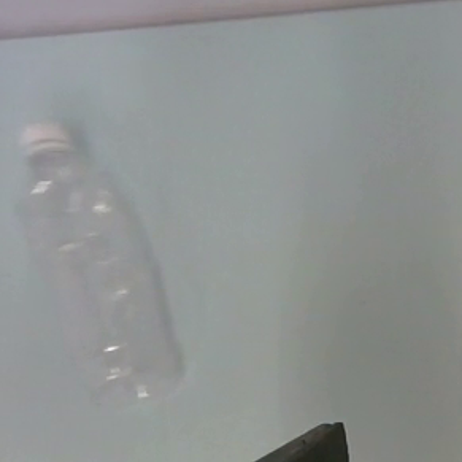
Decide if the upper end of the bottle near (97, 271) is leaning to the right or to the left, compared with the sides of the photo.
left

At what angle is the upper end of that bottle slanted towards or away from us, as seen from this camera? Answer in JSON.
{"direction": "away", "degrees": 32}

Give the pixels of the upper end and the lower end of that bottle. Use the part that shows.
(42, 123) and (144, 401)

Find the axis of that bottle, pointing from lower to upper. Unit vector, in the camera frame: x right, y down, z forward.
x=-0.29, y=-0.81, z=0.52

